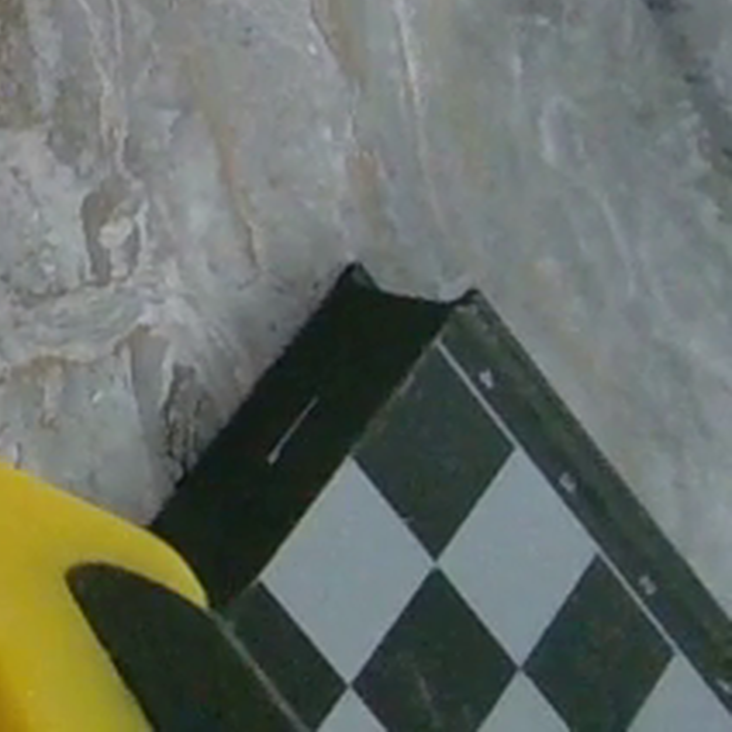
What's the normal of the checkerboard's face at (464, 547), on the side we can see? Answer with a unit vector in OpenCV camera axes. (0.70, 0.18, -0.69)
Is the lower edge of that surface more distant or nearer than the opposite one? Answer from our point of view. more distant
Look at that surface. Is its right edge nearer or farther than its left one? farther
